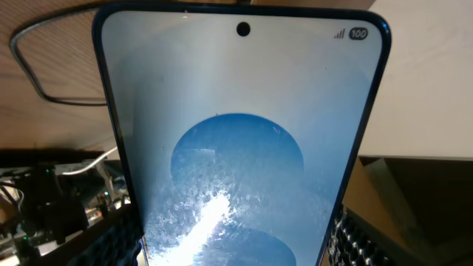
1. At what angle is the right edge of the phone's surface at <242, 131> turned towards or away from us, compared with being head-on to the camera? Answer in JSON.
{"direction": "none", "degrees": 0}
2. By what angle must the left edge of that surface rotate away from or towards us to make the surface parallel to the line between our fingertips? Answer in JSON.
{"turn": "none", "degrees": 0}
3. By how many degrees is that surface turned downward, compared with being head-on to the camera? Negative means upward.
24
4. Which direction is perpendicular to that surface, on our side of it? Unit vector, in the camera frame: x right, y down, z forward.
(-0.02, 0.42, -0.91)
